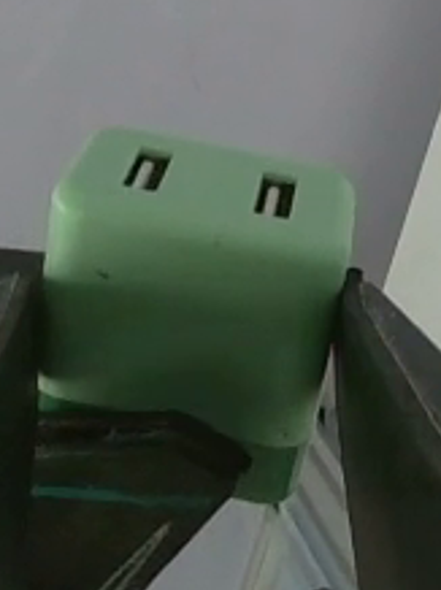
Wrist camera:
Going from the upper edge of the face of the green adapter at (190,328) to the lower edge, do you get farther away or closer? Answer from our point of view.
farther away

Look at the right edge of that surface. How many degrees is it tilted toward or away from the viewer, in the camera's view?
toward the viewer by 7 degrees

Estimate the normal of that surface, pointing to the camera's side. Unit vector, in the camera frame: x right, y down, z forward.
(-0.08, 0.50, -0.86)

